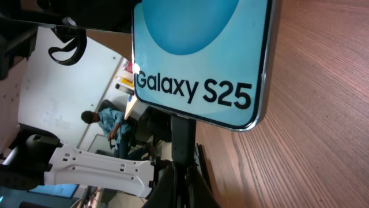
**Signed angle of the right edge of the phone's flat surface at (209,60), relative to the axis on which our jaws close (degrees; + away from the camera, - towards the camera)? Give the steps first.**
Normal (right, down, forward): [-0.61, 0.13, -0.78]
Line between the fingertips: [1.00, 0.01, 0.00]
Result: -38

